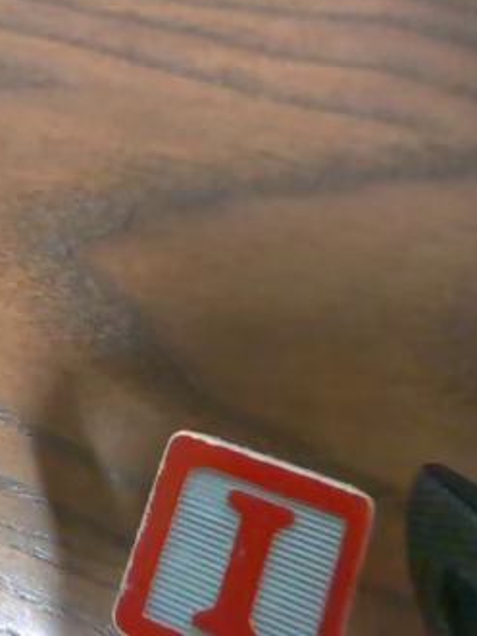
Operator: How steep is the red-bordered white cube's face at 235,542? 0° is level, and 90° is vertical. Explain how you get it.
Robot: Normal (right, down, forward): (-0.05, -0.18, -0.98)
Up: (-0.06, -0.21, -0.98)
Result: 2°
